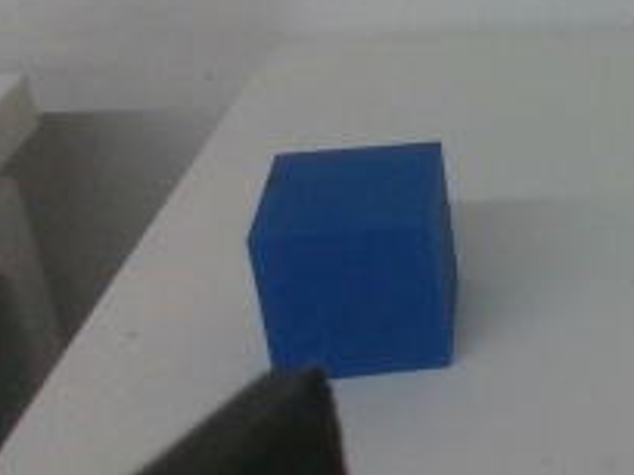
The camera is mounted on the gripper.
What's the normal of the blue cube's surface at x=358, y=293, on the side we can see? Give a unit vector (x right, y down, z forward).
x=-0.15, y=0.60, z=-0.79
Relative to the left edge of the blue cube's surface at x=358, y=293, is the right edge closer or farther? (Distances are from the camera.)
Closer
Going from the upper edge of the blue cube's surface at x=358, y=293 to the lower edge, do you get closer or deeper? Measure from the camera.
Deeper
